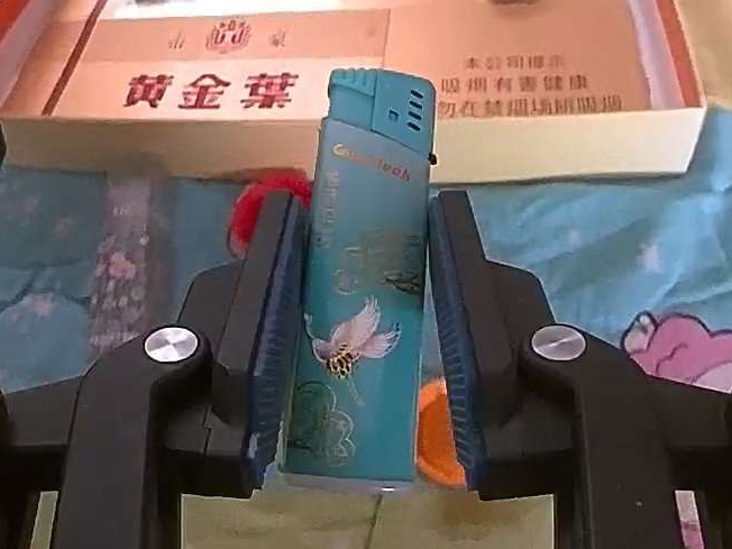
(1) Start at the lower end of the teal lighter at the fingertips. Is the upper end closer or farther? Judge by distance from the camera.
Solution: Farther
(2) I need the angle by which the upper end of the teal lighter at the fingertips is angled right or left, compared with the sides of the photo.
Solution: 4° right
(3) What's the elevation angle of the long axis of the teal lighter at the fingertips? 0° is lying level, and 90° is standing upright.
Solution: 12°
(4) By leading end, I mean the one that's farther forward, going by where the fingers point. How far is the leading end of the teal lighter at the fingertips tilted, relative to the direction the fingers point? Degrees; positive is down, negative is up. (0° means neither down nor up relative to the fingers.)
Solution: -38
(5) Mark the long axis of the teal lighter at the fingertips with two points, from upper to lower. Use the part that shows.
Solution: (382, 69) and (350, 484)
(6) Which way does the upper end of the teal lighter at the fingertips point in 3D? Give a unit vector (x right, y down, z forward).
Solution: (0.07, -0.95, 0.30)
